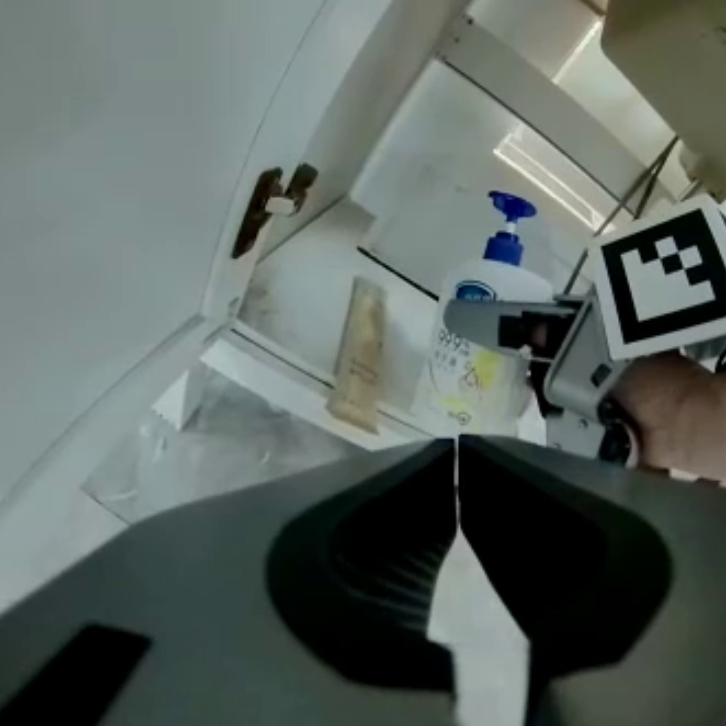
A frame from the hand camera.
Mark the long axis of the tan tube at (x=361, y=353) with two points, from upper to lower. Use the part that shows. (x=372, y=279) and (x=352, y=430)
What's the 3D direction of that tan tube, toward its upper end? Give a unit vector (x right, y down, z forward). x=0.08, y=-0.70, z=0.71
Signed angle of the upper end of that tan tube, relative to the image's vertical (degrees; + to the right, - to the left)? 8
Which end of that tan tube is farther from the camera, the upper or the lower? upper
